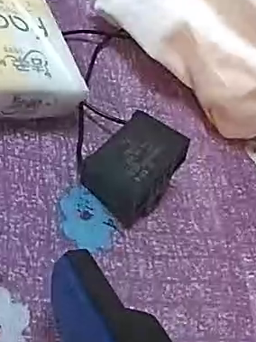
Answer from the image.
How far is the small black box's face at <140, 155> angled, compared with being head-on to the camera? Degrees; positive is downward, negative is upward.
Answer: -39
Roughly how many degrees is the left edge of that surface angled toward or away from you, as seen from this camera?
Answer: 8° toward
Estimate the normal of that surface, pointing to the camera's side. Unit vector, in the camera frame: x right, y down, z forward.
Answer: (0.09, -0.61, -0.79)
